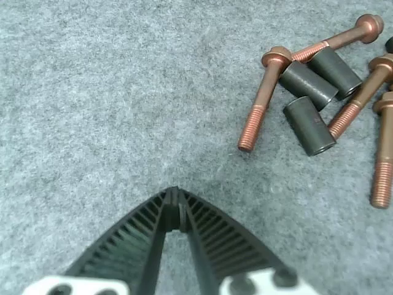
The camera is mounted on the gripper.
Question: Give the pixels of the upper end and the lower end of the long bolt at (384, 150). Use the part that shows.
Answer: (387, 92) and (382, 208)

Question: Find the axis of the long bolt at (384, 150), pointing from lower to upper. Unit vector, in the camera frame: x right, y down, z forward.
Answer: x=0.25, y=-0.92, z=0.31

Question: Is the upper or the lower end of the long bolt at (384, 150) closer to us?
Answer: The lower end.

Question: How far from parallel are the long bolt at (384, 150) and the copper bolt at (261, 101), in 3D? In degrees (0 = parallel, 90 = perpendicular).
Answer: 8°.

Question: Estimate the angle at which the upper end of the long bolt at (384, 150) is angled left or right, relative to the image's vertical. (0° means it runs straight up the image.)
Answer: Right by 3°.

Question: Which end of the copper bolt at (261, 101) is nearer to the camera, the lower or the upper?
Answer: The lower end.

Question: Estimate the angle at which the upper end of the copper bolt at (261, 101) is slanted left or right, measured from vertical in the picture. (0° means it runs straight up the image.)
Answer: Right by 21°.

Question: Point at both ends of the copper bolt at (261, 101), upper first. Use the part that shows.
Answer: (282, 46) and (243, 151)

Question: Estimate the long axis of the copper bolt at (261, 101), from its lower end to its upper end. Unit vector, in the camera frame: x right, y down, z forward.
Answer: x=0.38, y=-0.87, z=0.31

